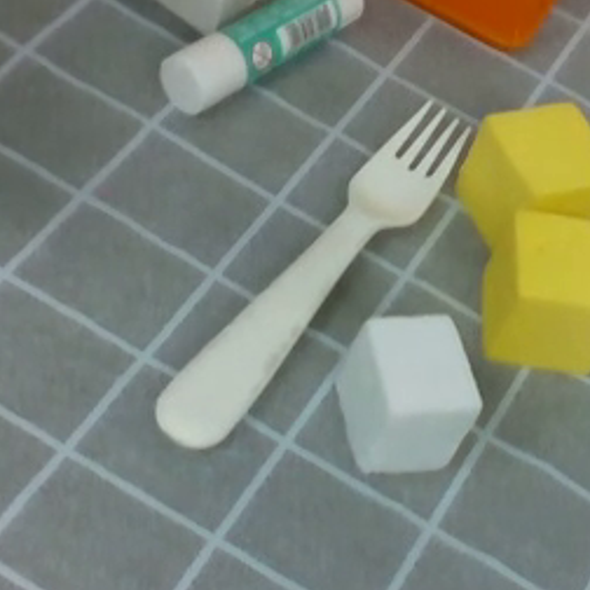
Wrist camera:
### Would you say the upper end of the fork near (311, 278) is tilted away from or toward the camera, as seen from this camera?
away

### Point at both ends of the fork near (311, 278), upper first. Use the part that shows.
(454, 116) and (170, 437)

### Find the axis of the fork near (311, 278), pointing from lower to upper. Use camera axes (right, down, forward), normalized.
(0.51, -0.58, 0.63)

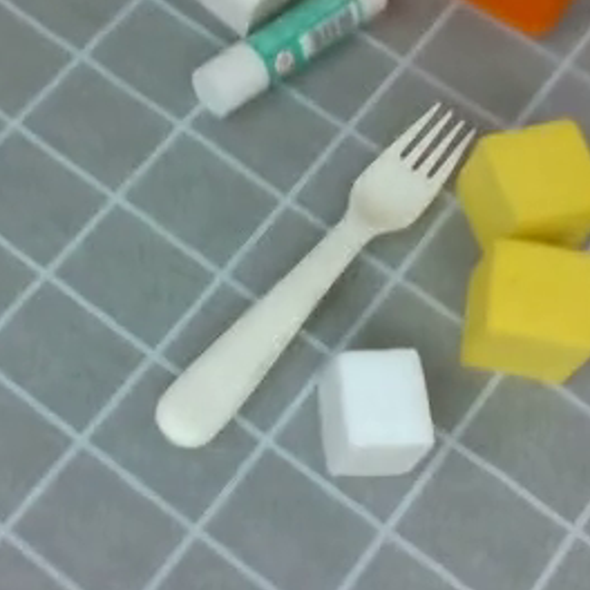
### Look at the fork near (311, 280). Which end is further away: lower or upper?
upper

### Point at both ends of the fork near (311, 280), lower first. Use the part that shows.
(168, 439) and (459, 118)

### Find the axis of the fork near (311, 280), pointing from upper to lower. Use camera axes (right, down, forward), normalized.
(-0.60, 0.66, -0.45)

